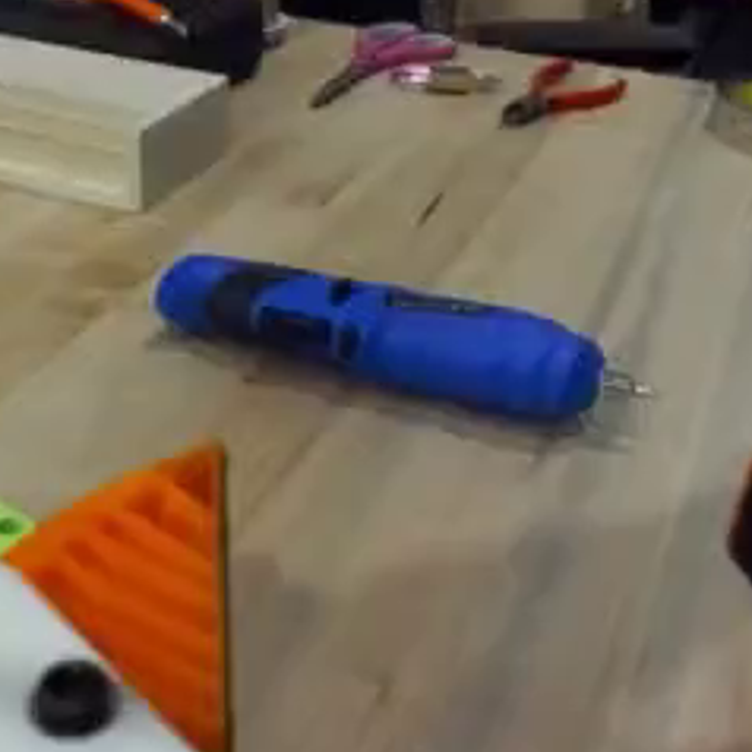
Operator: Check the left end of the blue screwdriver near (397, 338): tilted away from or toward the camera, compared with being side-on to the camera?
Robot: Away.
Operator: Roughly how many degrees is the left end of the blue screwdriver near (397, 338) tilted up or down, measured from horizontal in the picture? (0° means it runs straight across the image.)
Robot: 14 degrees up.
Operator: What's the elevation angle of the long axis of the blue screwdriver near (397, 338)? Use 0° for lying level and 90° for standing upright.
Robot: 1 degree.
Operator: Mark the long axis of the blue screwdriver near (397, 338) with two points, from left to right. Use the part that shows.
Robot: (159, 279) and (650, 401)
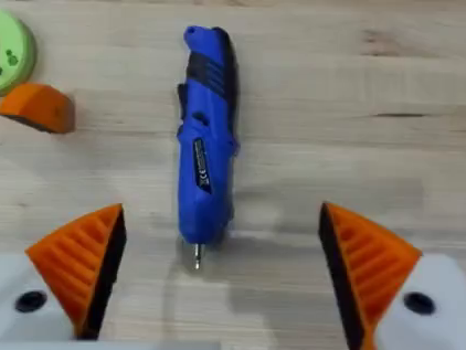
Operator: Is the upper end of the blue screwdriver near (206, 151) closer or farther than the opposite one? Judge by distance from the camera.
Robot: Farther.
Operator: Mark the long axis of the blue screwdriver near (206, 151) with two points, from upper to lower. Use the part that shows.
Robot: (213, 27) and (200, 267)
